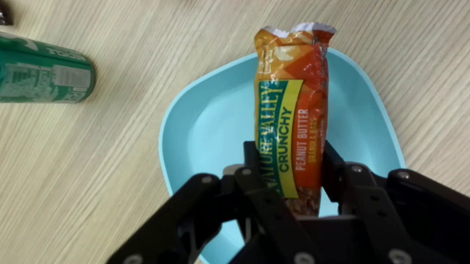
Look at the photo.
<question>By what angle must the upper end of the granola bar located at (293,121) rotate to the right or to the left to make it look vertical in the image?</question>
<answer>0 deg</answer>
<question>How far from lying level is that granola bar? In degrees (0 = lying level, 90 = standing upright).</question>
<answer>4 deg</answer>
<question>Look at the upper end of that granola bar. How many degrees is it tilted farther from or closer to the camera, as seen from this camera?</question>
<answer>6 deg closer</answer>
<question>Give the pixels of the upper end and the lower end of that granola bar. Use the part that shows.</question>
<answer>(294,24) and (293,216)</answer>
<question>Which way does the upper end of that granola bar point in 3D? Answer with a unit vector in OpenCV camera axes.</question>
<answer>[-0.02, -0.99, -0.14]</answer>
